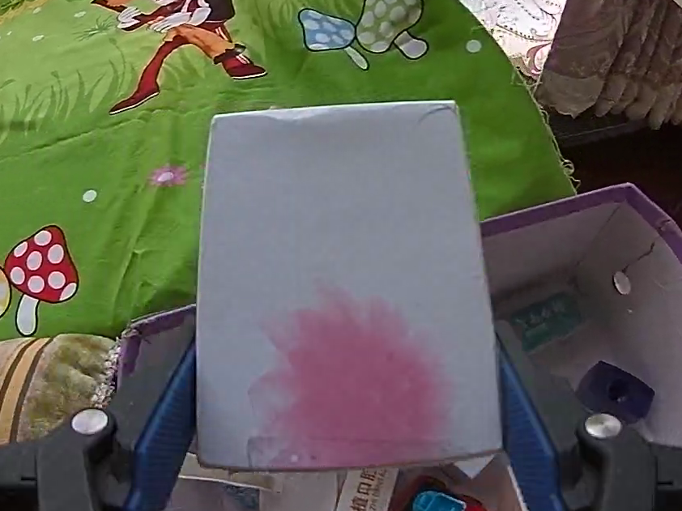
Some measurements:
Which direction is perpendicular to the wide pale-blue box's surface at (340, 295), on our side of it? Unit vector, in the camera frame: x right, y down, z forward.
(-0.02, -0.30, -0.95)
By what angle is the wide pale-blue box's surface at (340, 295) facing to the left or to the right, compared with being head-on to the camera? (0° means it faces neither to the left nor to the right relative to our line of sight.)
To the left by 1 degree
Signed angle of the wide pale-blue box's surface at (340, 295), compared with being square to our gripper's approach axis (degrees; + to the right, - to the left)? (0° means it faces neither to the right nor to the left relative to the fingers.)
-1
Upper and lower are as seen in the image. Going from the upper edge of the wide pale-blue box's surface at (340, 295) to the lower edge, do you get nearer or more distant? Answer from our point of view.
Nearer
